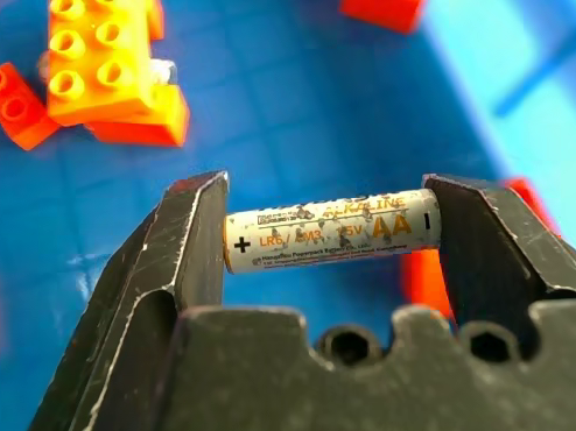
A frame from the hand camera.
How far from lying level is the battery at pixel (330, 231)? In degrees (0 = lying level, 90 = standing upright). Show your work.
Ends: right (439, 215); left (223, 247)
Axis, left to right (right, down, forward): x=0.99, y=-0.15, z=-0.05
Up: x=-0.02, y=-0.29, z=-0.96
Result: 4°
